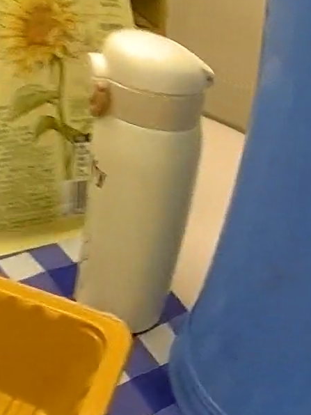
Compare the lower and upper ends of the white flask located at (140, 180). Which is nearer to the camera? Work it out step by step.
Ends: lower (112, 326); upper (152, 32)
Axis, upper to lower (right, down, forward): (-0.18, 0.85, 0.49)
Result: the upper end
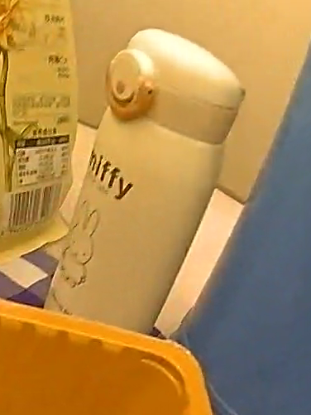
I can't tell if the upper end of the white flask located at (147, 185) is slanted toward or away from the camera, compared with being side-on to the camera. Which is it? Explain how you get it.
Ends: upper (186, 39); lower (97, 330)
Axis, lower to upper (right, down, forward): (0.33, -0.86, -0.38)
Result: toward the camera
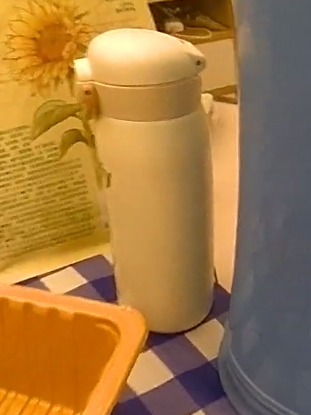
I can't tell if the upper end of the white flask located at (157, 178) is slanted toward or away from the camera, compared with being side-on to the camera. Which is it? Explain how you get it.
Ends: upper (131, 27); lower (169, 331)
Axis, lower to upper (right, down, forward): (-0.08, -0.87, -0.48)
Result: toward the camera
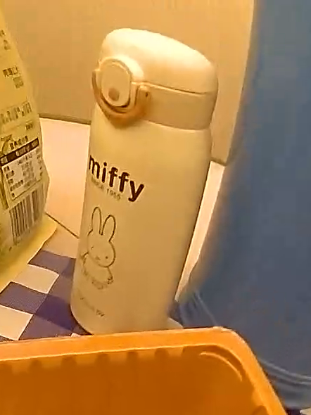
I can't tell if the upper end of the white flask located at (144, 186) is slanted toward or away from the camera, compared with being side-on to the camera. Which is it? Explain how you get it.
Ends: upper (159, 34); lower (112, 339)
Axis, lower to upper (right, down, forward): (0.22, -0.87, -0.44)
Result: toward the camera
